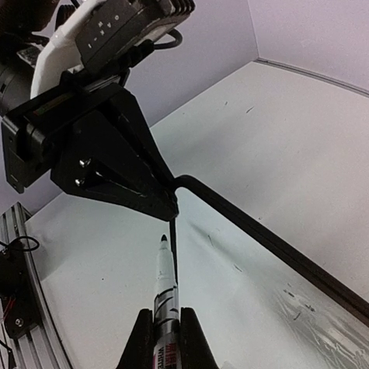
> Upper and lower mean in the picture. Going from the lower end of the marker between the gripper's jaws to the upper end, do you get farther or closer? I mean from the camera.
Farther.
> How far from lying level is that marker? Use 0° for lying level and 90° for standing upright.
23 deg.
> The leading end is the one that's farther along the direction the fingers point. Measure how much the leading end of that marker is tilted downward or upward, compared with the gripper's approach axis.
4 deg downward.
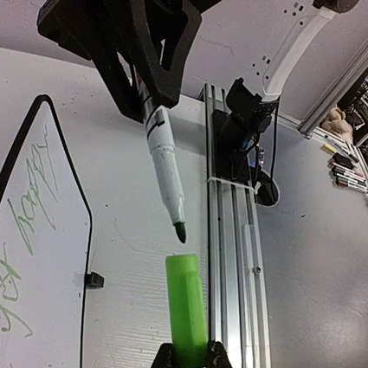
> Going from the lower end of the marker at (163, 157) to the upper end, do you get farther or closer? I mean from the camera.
Farther.
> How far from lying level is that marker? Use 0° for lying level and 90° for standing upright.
13 deg.
